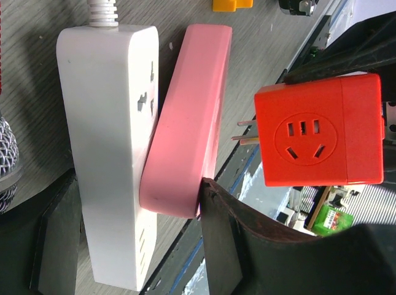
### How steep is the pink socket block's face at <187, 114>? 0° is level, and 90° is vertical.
72 deg

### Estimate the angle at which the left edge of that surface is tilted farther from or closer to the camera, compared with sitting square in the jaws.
7 deg farther from the camera

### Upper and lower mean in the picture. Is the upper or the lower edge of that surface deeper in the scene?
The upper edge

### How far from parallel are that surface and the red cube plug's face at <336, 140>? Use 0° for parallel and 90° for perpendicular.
47 deg

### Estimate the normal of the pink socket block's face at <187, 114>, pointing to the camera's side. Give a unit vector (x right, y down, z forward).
(0.05, -0.45, -0.89)

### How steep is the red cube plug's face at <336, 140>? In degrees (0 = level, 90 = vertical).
75 deg

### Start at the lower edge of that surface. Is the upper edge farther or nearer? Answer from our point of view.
Nearer

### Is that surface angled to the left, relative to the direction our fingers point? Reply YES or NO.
YES

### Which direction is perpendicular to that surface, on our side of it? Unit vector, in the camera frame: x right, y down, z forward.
(-0.30, 0.27, -0.91)

